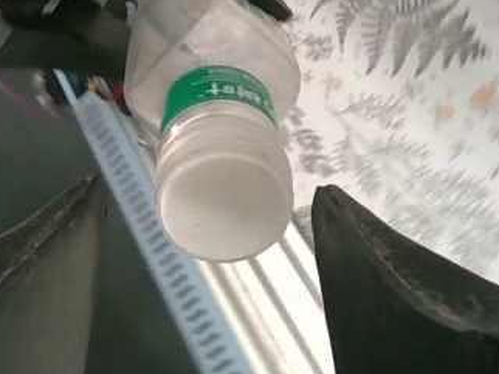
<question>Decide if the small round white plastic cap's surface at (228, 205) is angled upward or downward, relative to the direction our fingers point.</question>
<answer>up</answer>
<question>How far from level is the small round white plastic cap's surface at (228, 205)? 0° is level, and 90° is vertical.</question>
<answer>49°</answer>
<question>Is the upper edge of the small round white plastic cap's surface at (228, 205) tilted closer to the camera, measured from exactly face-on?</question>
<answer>yes</answer>
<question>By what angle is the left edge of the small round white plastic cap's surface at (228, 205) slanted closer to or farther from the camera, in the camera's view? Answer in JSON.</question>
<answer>{"direction": "closer", "degrees": 6}</answer>
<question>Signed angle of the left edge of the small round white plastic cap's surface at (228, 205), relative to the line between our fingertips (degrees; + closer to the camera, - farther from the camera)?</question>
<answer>5</answer>
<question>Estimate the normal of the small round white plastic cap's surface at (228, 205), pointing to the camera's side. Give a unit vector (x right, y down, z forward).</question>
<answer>(0.13, 0.48, -0.87)</answer>
